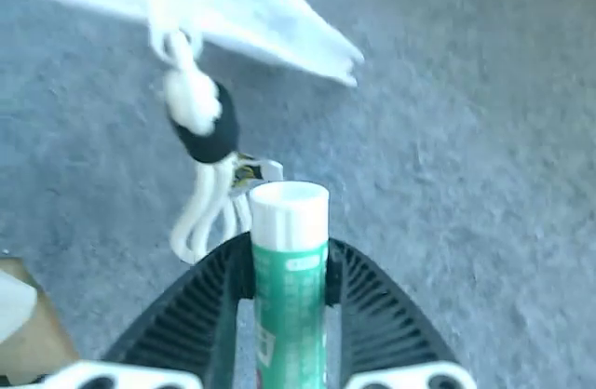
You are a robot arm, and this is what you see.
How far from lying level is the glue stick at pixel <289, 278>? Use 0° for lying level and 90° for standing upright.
33 degrees
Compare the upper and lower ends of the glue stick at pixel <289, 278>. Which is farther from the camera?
lower
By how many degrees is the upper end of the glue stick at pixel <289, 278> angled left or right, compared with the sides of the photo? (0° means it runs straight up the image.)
right by 1 degree
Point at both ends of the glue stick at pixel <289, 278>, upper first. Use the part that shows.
<291, 180> and <287, 388>
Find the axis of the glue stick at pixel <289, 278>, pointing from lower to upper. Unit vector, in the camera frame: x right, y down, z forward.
x=0.02, y=-0.97, z=-0.25
